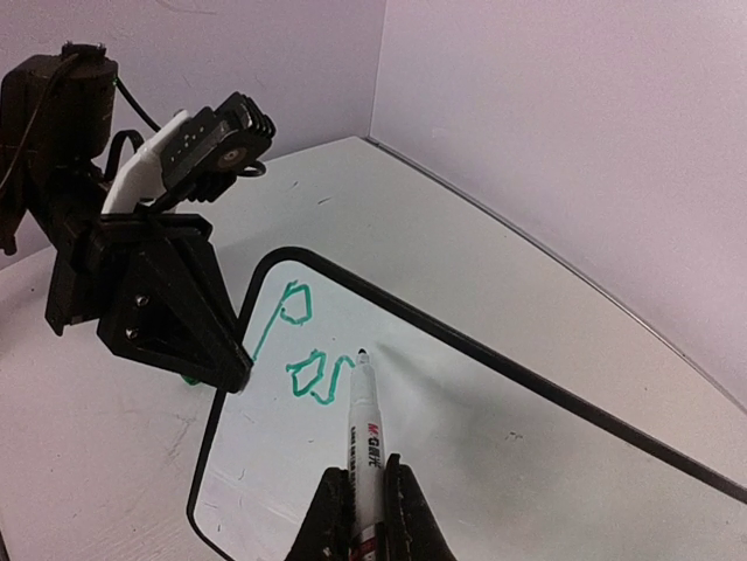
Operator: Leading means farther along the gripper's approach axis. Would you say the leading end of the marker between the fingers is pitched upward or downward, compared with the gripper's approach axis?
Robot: Downward
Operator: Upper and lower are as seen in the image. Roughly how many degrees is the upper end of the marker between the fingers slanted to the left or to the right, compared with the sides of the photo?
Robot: To the left by 2 deg
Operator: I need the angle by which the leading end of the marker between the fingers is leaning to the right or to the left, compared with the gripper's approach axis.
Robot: To the left by 1 deg
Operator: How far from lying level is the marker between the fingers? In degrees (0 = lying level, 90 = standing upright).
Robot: 26 deg
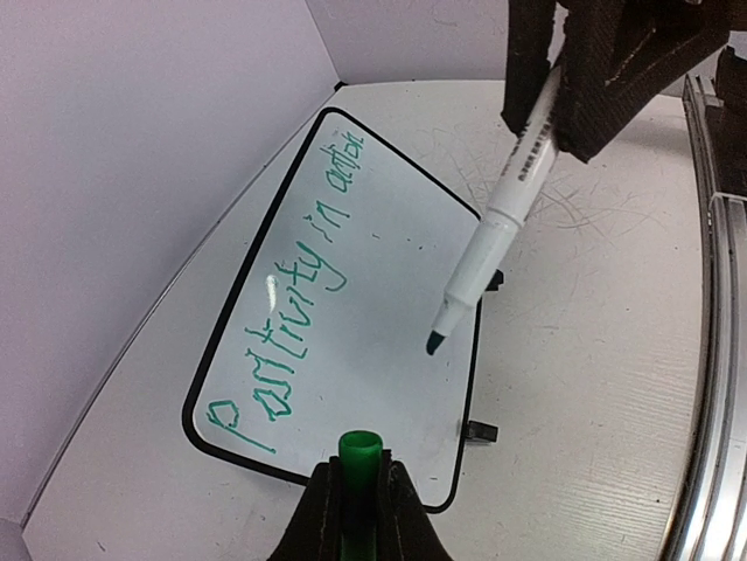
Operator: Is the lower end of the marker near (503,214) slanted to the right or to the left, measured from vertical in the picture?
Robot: To the left
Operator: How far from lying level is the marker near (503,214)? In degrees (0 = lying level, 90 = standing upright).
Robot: 29 deg
